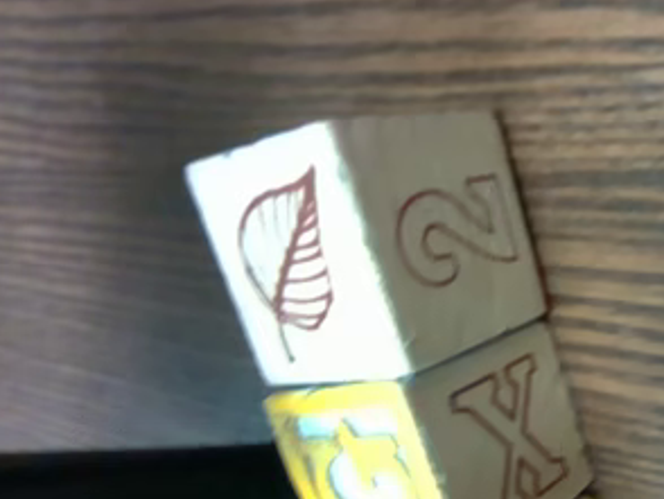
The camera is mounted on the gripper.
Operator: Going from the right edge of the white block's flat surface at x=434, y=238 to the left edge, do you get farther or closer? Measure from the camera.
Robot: closer
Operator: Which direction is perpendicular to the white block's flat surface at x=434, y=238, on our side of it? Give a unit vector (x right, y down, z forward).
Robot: (0.58, -0.13, -0.80)
